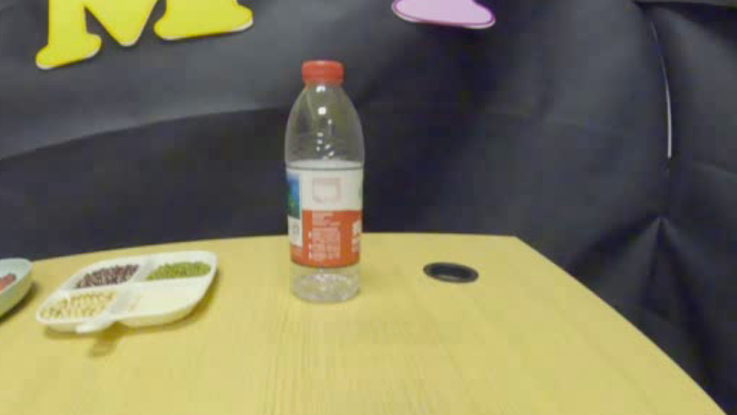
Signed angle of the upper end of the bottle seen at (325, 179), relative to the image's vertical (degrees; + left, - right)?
1

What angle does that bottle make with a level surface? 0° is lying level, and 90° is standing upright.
84°

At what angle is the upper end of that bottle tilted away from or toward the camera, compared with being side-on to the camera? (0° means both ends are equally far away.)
toward by 4°

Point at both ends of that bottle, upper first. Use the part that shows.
(322, 61) and (326, 302)

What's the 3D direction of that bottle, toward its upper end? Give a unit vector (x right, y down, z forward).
(0.03, -0.99, -0.13)

